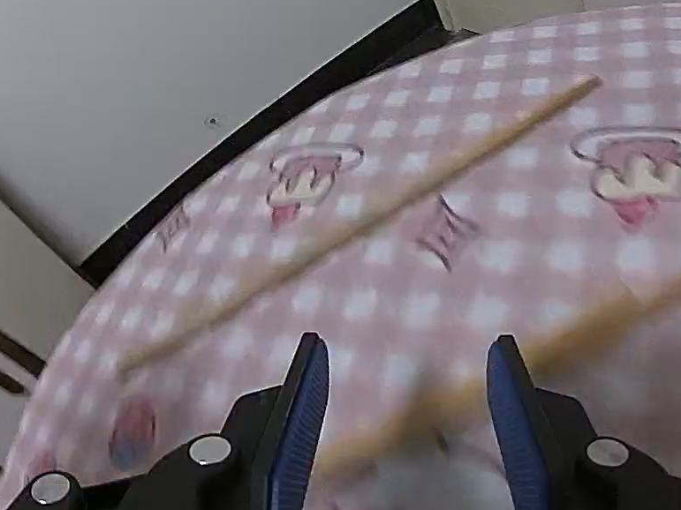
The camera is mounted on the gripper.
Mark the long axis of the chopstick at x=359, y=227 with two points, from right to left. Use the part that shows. x=599, y=79 and x=122, y=375
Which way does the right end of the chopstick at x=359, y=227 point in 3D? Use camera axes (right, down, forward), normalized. x=0.85, y=-0.53, z=-0.06
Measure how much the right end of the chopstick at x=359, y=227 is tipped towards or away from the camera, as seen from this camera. 0 degrees.
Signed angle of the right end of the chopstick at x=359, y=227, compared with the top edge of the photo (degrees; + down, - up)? -32
